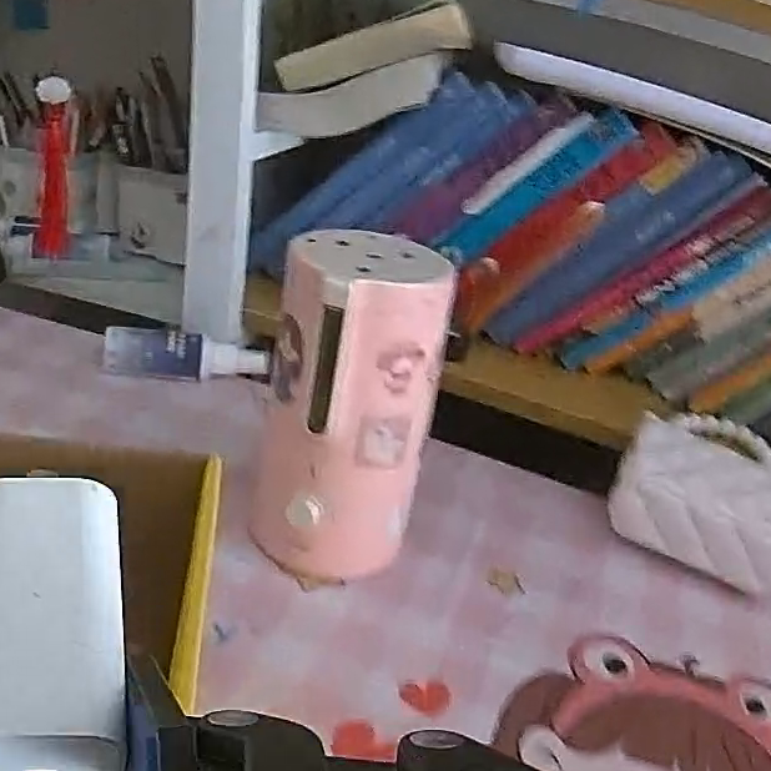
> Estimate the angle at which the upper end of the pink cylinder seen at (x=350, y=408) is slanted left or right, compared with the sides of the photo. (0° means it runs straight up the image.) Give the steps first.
Ends: upper (x=375, y=232); lower (x=318, y=584)
Result: 9 degrees right
